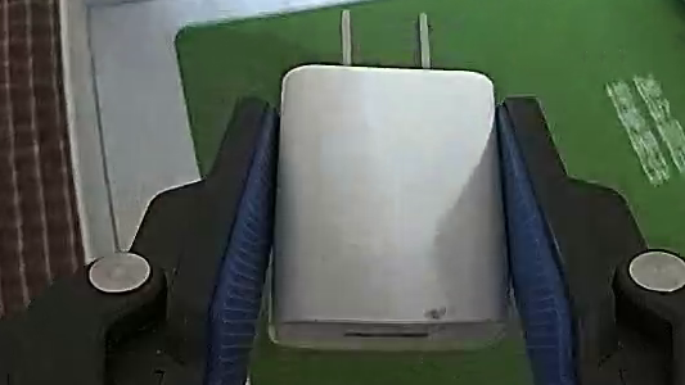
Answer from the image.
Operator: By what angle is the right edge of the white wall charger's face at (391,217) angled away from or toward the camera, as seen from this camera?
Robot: 6° away from the camera
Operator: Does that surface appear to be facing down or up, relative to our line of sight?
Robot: Up
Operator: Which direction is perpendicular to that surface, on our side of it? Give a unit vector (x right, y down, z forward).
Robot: (0.04, -0.27, -0.96)
